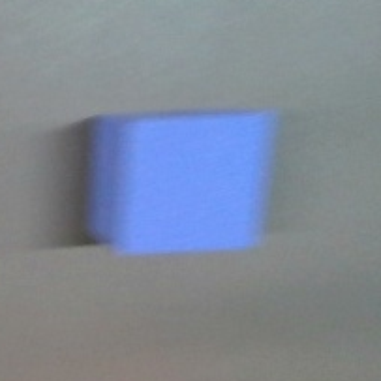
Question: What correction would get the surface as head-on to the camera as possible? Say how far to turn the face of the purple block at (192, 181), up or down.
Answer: turn it 8° up

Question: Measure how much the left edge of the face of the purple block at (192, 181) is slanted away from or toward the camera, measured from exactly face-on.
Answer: 21° toward

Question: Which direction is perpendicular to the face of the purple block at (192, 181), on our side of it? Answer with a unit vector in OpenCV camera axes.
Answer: [0.35, 0.15, -0.92]

